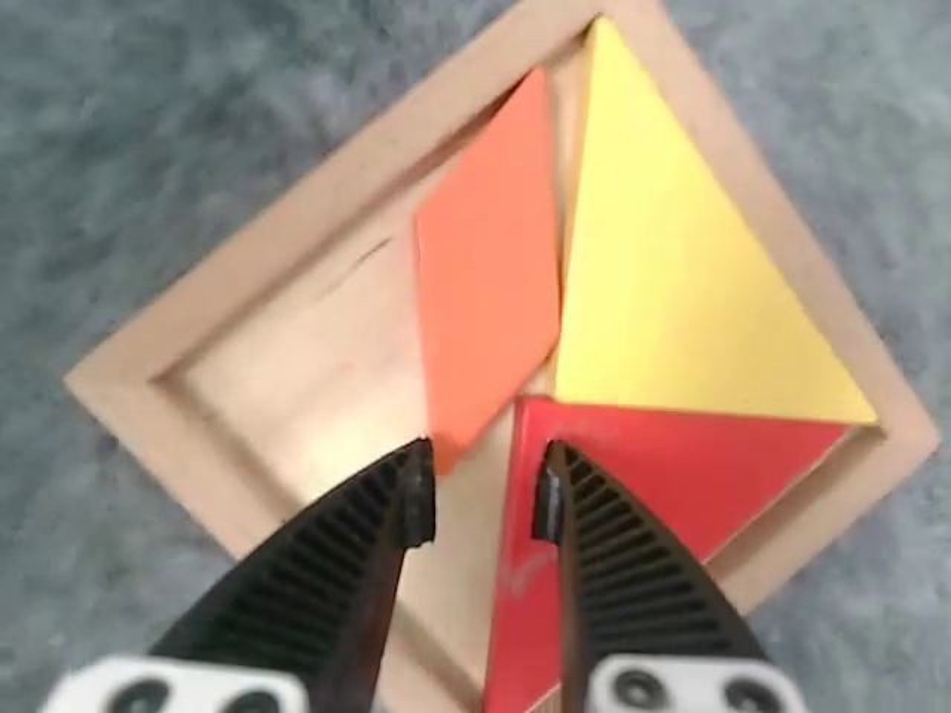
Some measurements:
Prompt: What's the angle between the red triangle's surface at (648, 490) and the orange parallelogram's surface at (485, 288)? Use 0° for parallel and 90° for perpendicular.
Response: 3 degrees

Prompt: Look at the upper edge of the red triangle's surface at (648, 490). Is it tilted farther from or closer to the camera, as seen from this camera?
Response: Closer

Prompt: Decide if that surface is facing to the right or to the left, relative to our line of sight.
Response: Right

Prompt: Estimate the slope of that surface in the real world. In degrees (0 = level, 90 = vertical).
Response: 0 degrees

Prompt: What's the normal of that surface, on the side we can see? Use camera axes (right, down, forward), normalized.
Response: [0.13, 0.11, -0.99]

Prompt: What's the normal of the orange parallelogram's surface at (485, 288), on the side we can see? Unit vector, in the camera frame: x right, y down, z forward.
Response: [0.09, 0.10, -0.99]

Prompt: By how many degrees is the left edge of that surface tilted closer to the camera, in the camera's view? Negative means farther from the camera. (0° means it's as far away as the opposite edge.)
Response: 6

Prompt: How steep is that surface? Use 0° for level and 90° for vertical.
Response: 3 degrees

